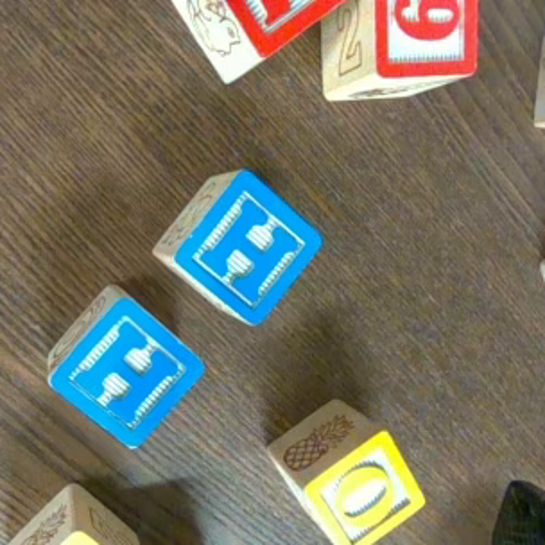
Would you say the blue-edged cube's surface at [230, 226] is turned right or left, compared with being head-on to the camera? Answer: Right.
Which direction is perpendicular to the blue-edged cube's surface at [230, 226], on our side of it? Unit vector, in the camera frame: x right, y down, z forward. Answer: x=0.37, y=0.09, z=-0.93
